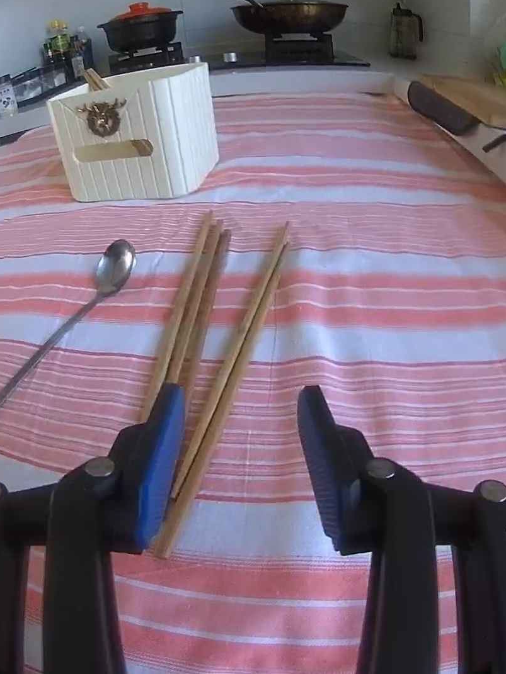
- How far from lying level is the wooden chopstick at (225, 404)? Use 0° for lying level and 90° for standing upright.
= 1 deg
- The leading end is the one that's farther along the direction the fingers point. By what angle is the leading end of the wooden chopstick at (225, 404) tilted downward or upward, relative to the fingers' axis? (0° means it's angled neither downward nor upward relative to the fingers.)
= 26 deg up
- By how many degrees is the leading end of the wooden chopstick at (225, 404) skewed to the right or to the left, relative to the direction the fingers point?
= 19 deg right
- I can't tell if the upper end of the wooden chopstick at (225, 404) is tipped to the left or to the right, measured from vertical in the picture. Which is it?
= Right
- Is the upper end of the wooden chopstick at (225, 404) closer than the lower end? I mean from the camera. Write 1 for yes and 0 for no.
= 0
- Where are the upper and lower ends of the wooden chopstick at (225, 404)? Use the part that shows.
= (287, 246) and (160, 558)
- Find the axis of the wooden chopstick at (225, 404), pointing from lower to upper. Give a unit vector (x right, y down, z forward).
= (0.27, -0.70, 0.66)
